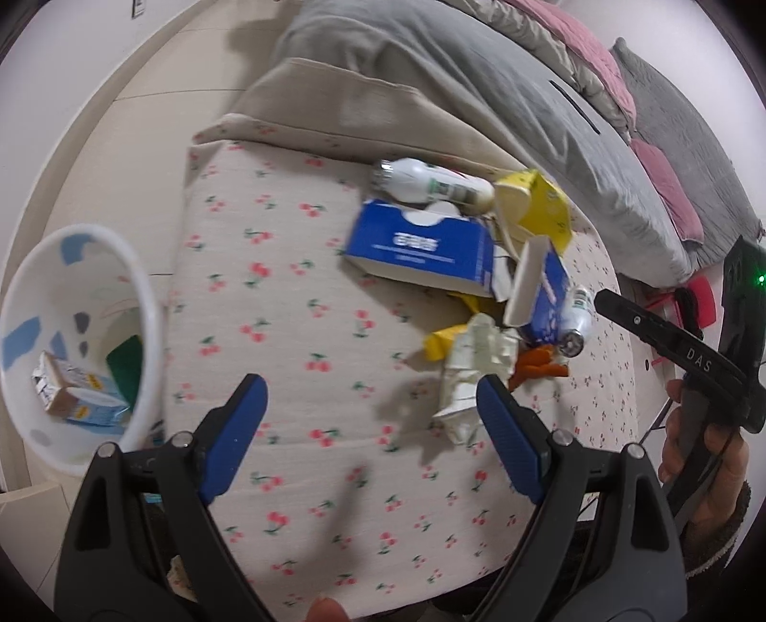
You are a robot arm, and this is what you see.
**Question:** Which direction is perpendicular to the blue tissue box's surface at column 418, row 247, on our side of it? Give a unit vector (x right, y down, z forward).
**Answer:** (-0.03, -0.37, -0.93)

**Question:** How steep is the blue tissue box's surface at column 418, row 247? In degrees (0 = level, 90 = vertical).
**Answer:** 25 degrees

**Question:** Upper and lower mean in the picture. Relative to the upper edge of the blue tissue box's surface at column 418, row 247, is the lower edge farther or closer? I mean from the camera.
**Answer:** closer

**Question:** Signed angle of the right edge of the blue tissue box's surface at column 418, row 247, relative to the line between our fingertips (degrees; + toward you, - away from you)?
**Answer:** 4

